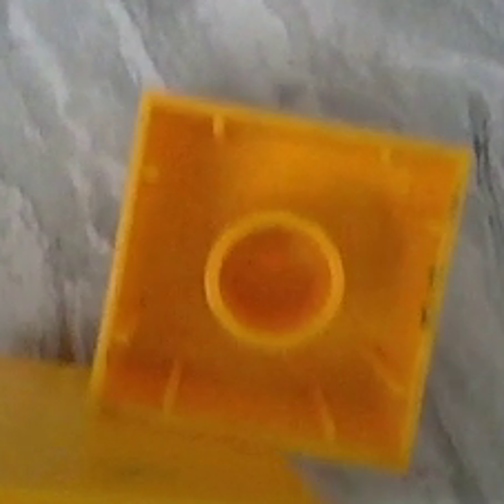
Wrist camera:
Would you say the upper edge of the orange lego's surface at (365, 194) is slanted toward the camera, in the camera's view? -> Yes
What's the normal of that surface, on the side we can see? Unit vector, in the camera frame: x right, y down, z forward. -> (0.00, 0.24, -0.97)
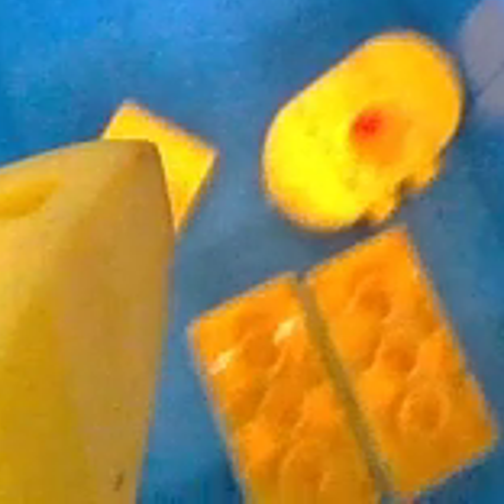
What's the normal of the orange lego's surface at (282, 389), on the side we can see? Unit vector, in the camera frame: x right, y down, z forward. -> (-0.01, -0.12, -0.99)
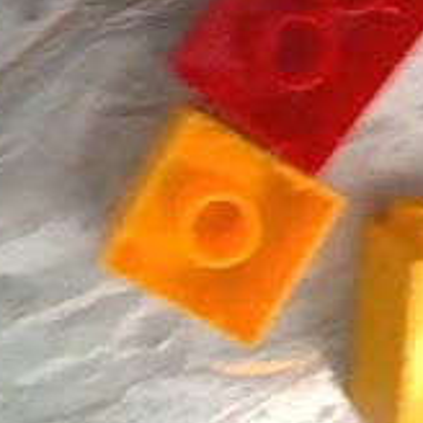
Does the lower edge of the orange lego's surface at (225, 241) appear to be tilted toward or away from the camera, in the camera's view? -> Away from the camera
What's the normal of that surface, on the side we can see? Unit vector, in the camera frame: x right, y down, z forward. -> (0.12, 0.19, -0.97)
